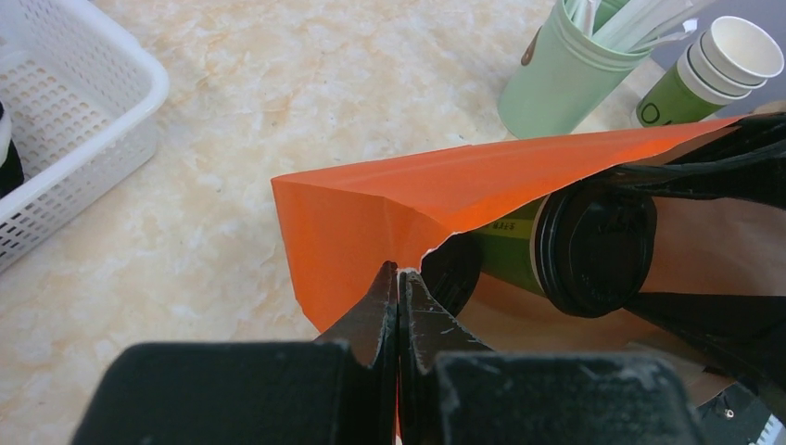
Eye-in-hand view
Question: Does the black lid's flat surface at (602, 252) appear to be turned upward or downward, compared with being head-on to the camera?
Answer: Downward

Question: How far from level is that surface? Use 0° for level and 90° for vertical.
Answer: 28 degrees

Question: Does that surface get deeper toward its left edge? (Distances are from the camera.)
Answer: Nope

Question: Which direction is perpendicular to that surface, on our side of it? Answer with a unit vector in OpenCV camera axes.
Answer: (0.30, 0.08, -0.95)

